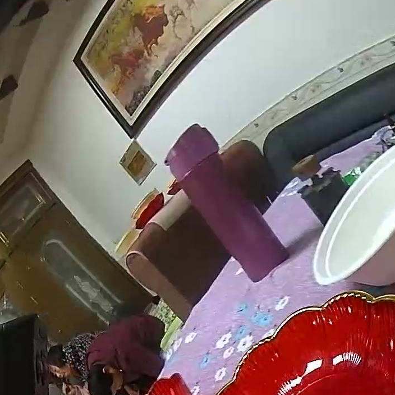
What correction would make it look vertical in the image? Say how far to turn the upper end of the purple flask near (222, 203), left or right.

turn it right by 34°

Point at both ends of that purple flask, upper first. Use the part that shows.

(177, 135) and (271, 272)

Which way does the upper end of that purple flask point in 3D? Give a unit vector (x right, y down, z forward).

(-0.59, -0.80, 0.04)

